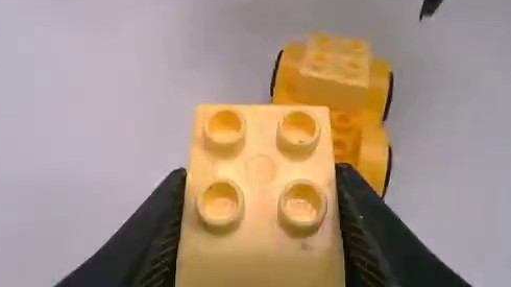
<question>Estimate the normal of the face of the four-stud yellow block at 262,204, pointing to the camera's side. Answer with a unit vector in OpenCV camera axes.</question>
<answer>(-0.03, -0.38, -0.93)</answer>
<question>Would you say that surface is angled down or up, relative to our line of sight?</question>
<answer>up</answer>
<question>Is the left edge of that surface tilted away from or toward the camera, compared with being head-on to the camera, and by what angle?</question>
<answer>away by 1°</answer>
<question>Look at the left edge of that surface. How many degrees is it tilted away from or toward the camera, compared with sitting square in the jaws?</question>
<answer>away by 1°</answer>
